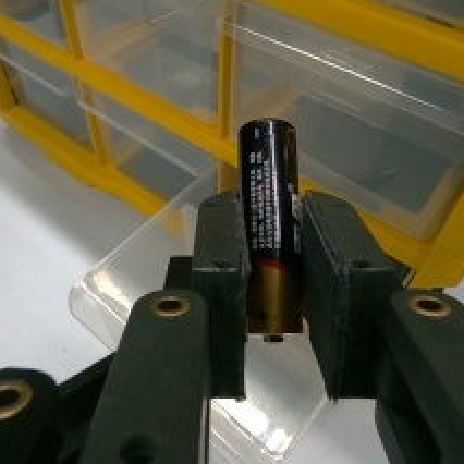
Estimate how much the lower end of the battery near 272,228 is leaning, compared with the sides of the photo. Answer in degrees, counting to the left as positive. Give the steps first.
Ends: lower 280,340; upper 264,120
Result: -4
